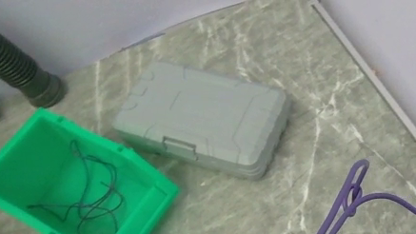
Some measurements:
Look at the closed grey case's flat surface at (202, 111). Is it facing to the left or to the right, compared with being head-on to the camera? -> To the left.
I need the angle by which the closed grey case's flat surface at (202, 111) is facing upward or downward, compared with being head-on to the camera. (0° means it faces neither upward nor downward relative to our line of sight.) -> Upward by 38°.
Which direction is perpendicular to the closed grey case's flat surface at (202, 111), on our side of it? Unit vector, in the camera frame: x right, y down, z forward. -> (-0.27, -0.58, -0.77)
